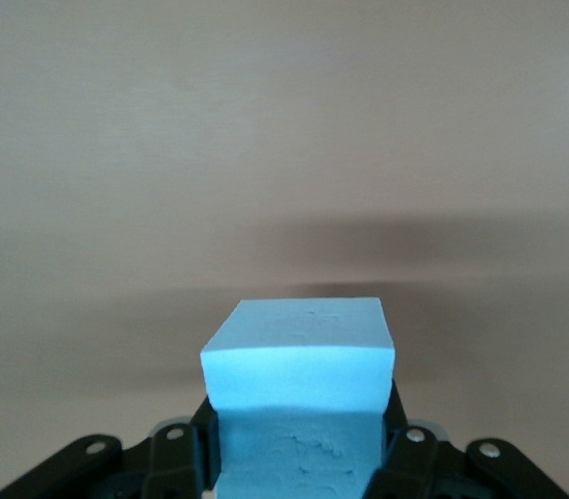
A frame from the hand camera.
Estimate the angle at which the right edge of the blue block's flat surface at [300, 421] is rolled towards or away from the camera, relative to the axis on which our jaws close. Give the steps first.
Normal (right, down, forward): (-0.14, 0.13, -0.98)
Line between the fingertips: (0.99, -0.01, -0.12)
Result: Towards by 1°
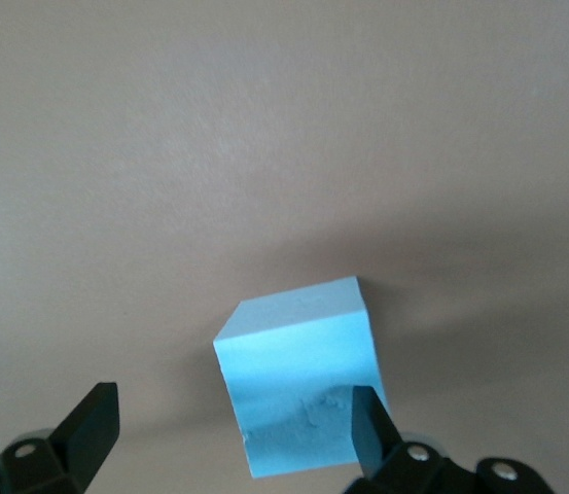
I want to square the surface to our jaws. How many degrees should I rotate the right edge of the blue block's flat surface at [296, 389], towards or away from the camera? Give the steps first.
Normal (right, down, forward): (-0.09, 0.10, -0.99)
Line between the fingertips: (1.00, -0.01, 0.06)
Result: Turn it away from the camera by 9°
